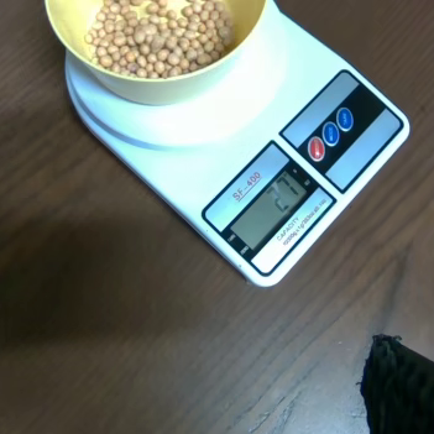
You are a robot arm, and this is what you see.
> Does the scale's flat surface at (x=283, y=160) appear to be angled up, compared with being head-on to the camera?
yes
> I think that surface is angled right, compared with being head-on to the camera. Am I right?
yes
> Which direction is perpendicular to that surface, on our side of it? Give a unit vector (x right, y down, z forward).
(0.17, -0.23, -0.96)
